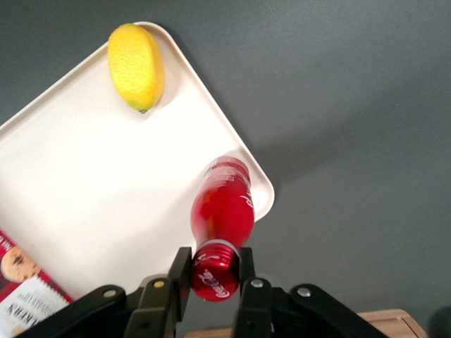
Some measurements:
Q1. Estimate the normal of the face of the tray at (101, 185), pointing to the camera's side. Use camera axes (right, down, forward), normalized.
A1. [-0.01, 0.25, -0.97]

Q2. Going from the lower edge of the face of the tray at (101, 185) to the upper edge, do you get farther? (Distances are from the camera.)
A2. no

